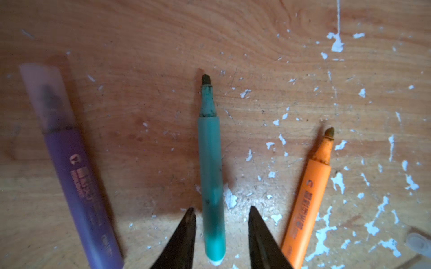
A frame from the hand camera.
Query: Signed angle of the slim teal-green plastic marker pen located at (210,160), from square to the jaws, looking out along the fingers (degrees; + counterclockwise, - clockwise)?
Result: 3
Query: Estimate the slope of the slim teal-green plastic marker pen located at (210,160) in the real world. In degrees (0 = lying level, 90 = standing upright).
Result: 2 deg
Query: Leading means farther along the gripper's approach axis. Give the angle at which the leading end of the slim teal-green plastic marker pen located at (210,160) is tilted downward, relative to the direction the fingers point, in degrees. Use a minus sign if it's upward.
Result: -67
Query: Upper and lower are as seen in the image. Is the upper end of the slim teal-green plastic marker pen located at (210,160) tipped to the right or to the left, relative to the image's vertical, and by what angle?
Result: 3 deg left
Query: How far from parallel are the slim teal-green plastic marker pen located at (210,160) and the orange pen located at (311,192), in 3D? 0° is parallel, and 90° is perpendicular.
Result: 19 deg
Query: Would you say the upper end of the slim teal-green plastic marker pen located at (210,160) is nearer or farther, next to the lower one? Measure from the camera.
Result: nearer
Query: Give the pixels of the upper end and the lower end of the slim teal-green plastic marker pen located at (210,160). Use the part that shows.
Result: (206,74) and (216,265)
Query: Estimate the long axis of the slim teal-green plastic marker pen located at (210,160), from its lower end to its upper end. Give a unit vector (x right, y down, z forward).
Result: x=-0.05, y=-0.99, z=-0.10
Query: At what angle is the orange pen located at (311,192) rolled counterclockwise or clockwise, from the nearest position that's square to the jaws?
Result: 18 deg CW
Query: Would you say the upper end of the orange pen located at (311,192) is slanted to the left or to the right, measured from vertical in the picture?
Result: right
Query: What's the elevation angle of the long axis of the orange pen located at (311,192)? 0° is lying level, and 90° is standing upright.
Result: 1 deg
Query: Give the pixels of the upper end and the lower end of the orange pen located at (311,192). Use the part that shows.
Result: (331,127) and (289,265)
